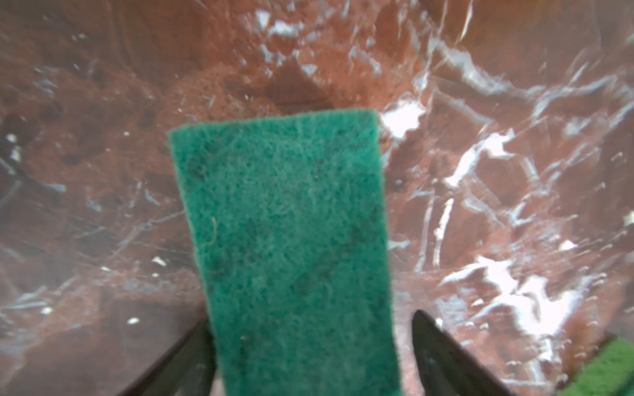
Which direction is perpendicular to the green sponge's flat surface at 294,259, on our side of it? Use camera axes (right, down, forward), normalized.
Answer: [0.15, 0.07, -0.99]
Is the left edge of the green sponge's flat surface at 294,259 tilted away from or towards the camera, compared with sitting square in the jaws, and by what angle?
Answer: 8° towards the camera
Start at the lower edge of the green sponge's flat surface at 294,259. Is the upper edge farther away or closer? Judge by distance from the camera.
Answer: closer
